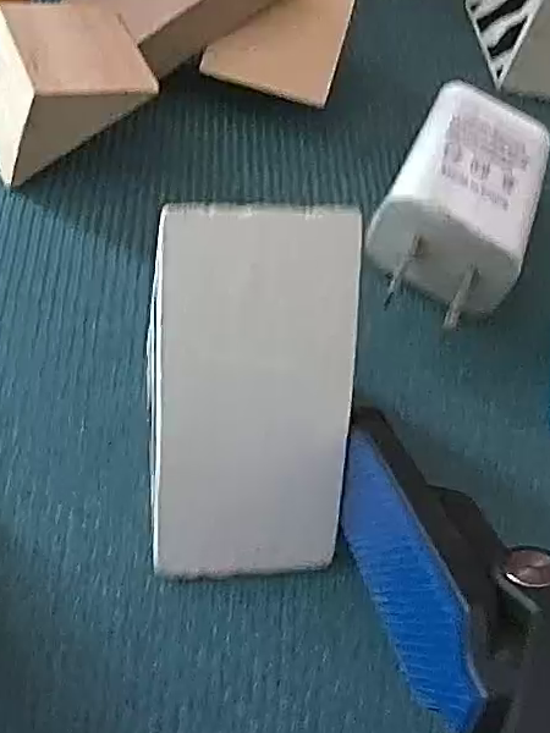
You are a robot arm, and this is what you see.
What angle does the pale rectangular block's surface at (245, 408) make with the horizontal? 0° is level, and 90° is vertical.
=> 40 degrees
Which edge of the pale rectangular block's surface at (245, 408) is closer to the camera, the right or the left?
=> The left edge
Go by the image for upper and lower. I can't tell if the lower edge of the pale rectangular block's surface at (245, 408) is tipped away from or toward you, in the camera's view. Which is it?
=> Away from me
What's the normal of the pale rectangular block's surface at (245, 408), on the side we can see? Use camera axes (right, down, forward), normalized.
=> [0.19, 0.25, -0.95]
